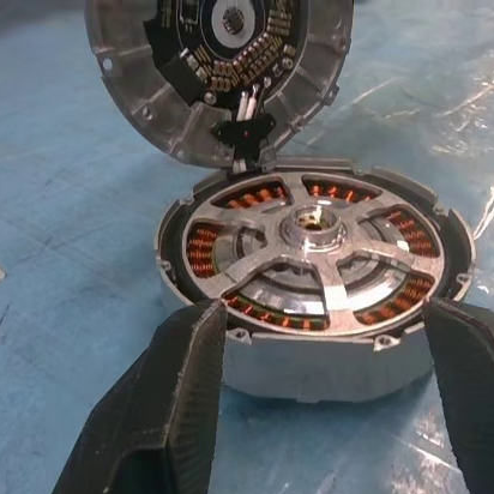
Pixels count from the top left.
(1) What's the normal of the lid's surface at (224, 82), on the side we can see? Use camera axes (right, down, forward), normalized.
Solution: [0.42, 0.25, -0.87]
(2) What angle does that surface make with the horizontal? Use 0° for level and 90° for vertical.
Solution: 71°.
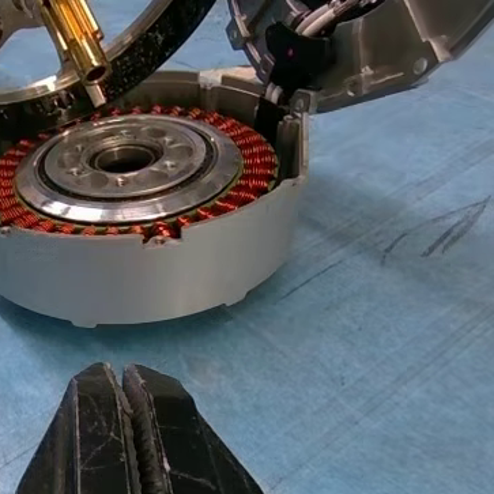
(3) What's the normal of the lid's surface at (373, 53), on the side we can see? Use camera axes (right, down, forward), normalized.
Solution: [-0.74, 0.17, -0.65]
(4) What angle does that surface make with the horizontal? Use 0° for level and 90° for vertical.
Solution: 78°.
